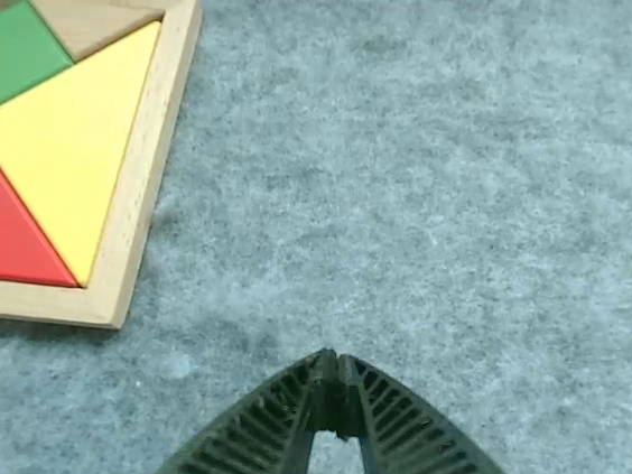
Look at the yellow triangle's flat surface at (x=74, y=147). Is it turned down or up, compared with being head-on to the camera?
Up
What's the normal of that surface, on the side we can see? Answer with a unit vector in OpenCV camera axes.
[-0.03, -0.36, -0.93]
